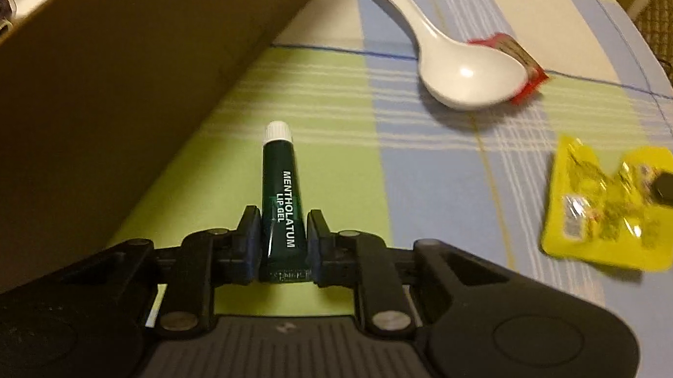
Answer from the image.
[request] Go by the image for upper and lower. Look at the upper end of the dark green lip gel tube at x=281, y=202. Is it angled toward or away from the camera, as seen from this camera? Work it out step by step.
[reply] Ends: upper x=277, y=121; lower x=286, y=283
Axis, lower to upper (right, down, forward): (-0.15, -0.70, 0.69)
Result: Away from the camera.
